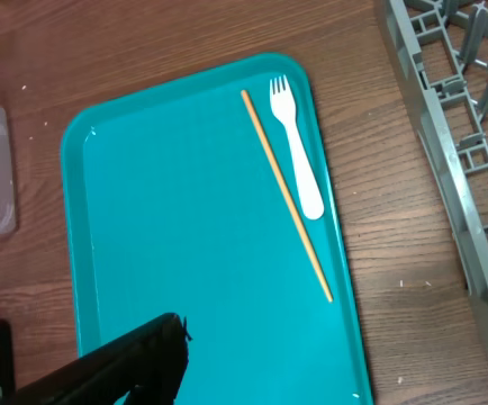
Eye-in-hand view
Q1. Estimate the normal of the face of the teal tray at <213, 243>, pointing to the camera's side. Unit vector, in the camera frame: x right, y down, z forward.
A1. [-0.46, -0.11, -0.88]

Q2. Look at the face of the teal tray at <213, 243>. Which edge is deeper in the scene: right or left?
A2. left

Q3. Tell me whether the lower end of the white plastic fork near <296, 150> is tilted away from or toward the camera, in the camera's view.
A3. toward

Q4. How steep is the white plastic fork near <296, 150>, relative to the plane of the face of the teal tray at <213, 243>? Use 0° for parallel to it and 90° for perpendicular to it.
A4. 0°

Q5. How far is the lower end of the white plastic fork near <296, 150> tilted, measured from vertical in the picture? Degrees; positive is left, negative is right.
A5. -16

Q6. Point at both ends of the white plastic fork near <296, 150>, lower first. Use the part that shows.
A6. <316, 219> and <276, 77>

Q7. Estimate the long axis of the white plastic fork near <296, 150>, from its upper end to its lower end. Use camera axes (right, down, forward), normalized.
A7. [0.23, 0.95, -0.23]

